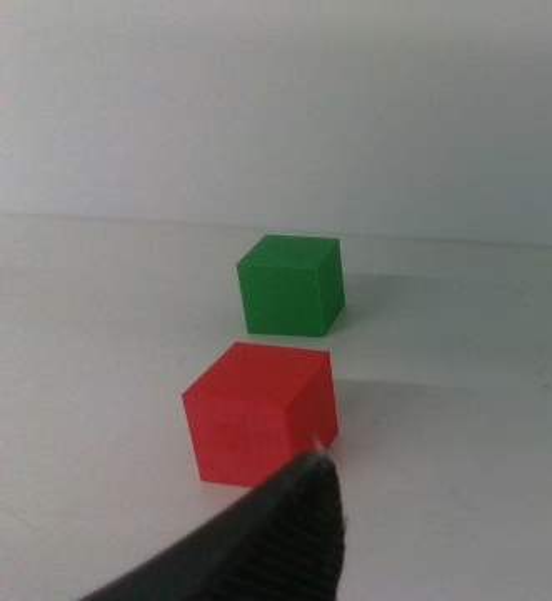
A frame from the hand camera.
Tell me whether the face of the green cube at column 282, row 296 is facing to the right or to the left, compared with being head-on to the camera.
left
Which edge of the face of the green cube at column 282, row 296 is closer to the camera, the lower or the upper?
upper
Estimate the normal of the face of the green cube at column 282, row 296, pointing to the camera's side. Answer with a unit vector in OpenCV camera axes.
[-0.34, 0.52, -0.78]
